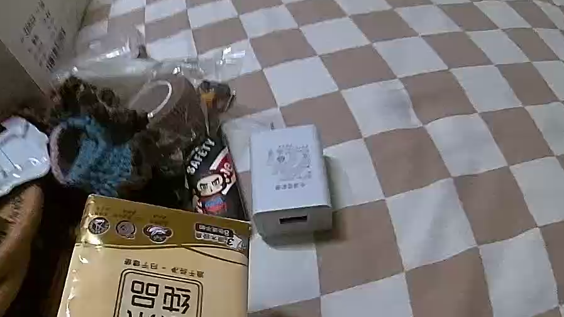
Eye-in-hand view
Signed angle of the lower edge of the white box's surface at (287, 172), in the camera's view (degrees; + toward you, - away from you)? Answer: 36
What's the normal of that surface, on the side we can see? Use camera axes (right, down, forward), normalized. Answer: [-0.12, -0.61, -0.78]
